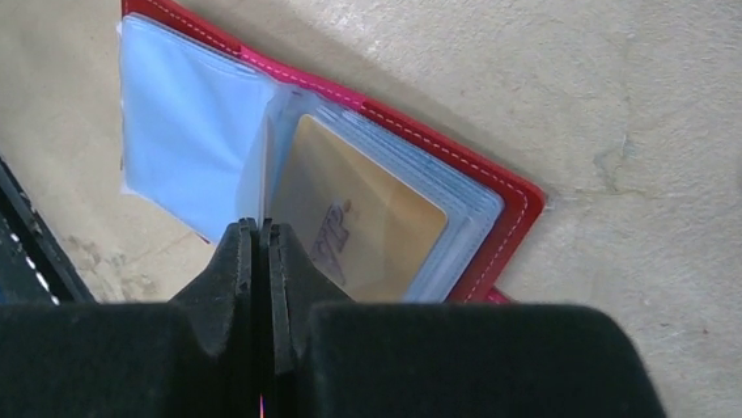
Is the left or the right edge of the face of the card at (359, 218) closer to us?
the right edge
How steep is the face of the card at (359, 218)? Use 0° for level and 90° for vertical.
12 degrees
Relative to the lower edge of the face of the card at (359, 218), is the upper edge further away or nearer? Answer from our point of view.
nearer
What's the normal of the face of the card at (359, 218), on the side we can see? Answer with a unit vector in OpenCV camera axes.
(-0.33, 0.52, -0.79)
